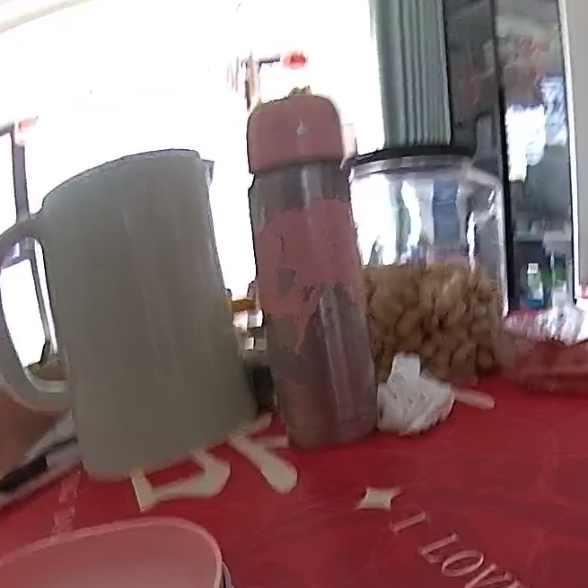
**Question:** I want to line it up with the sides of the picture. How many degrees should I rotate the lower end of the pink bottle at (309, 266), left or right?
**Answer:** turn it 5° left

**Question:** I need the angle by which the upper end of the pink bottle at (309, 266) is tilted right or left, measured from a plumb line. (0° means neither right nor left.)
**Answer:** 2° right

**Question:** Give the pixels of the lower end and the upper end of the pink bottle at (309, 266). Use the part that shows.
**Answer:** (330, 444) and (298, 92)

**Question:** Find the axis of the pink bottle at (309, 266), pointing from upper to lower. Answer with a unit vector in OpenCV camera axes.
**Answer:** x=0.14, y=0.99, z=0.03

